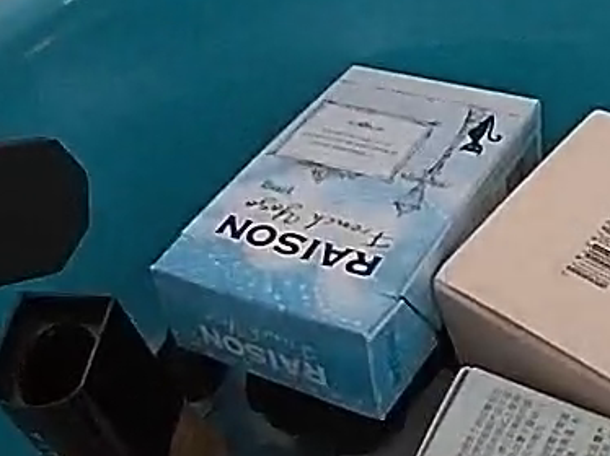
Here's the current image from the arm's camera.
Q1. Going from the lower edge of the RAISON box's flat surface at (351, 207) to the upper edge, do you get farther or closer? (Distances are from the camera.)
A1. farther

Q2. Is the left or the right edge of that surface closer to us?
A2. right

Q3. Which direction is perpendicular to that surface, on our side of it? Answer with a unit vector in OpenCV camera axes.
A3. x=-0.17, y=-0.77, z=-0.62

